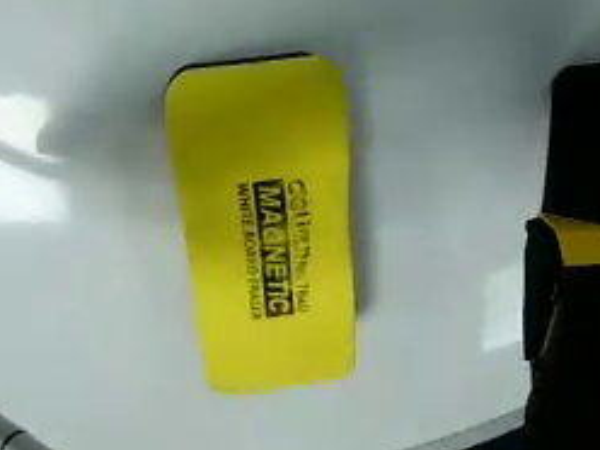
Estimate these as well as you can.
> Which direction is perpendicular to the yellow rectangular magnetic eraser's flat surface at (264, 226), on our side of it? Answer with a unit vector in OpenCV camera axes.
(0.18, 0.37, -0.91)
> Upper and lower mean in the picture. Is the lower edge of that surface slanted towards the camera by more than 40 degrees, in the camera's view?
No
